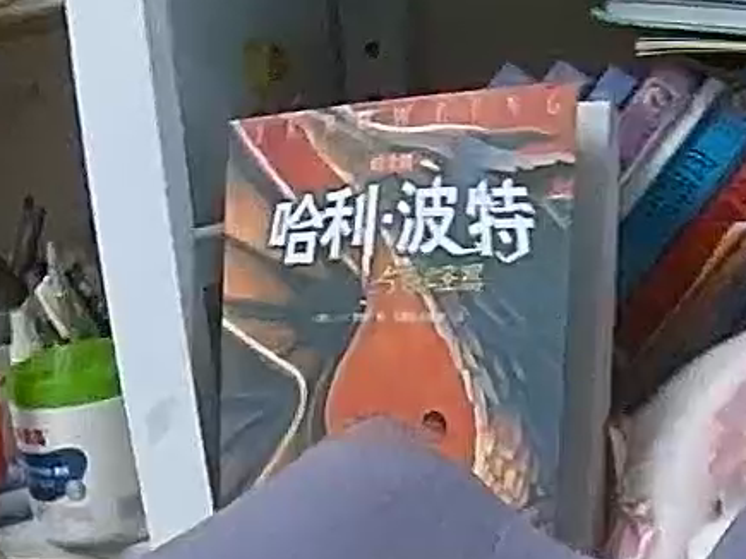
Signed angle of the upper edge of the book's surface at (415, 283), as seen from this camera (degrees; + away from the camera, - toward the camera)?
5
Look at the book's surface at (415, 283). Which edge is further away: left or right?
Left
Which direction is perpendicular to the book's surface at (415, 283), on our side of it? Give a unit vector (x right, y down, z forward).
(-0.59, -0.07, -0.81)
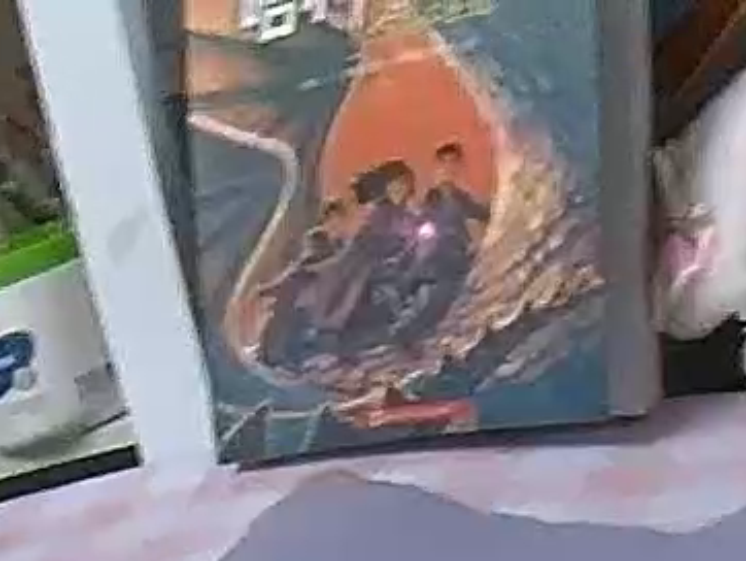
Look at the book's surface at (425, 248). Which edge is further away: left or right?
Left
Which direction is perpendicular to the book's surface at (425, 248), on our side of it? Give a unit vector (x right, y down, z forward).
(-0.58, 0.01, -0.82)
